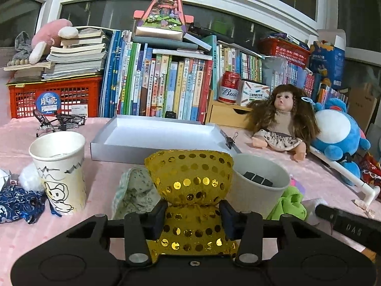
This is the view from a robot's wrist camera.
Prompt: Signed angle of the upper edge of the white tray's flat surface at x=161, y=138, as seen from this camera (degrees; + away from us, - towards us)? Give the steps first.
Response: Normal (right, down, forward): (0.15, -0.91, -0.39)
Result: 67

